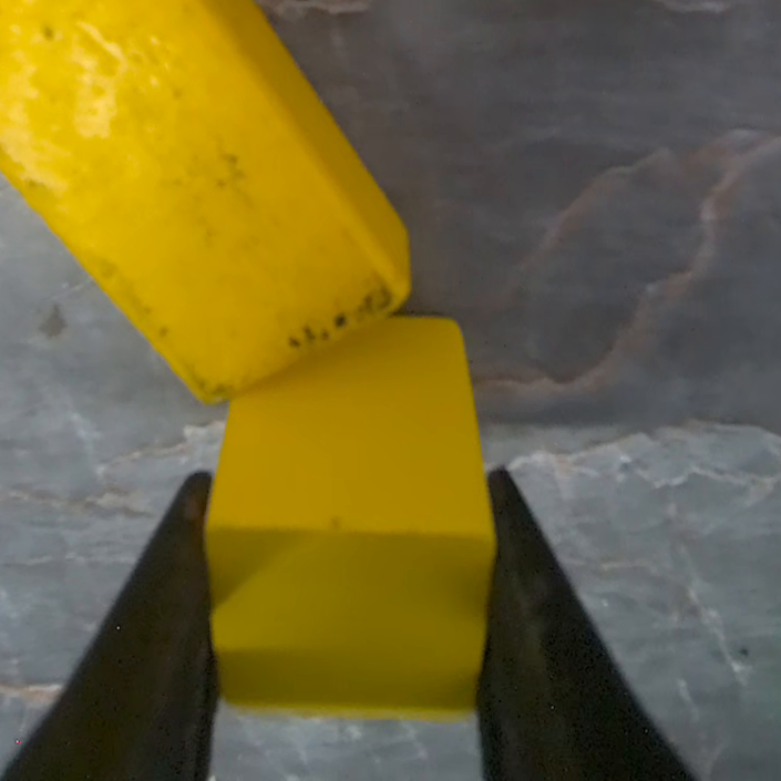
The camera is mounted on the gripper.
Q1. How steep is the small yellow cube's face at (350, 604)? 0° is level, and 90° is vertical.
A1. 5 degrees

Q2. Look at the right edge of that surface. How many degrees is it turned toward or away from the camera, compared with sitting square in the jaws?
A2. 1 degree toward

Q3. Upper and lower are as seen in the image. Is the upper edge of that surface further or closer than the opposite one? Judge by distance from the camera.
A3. closer

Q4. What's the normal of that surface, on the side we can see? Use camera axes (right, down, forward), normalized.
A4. (0.03, 0.62, -0.78)

